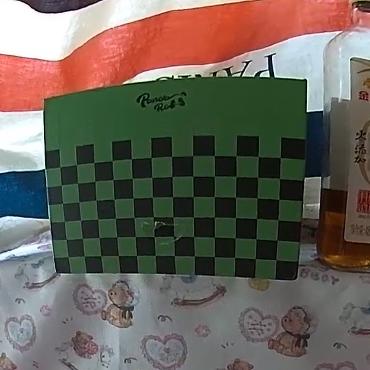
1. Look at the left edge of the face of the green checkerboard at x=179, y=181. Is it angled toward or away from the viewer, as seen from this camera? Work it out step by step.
Normal (right, down, forward): [-0.21, 0.07, -0.97]
Result: Away.
